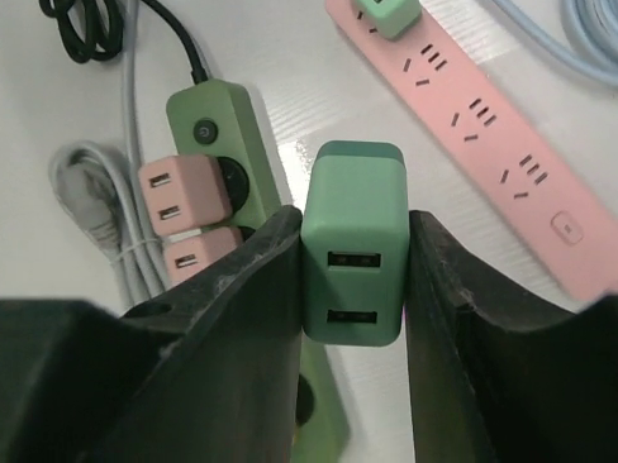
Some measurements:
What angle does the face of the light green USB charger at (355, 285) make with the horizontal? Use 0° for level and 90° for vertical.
26 degrees
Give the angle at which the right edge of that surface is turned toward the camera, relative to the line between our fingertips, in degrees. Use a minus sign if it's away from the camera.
1
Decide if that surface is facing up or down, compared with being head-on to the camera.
down
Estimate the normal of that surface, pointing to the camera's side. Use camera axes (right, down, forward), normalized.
[-0.12, 0.53, -0.84]
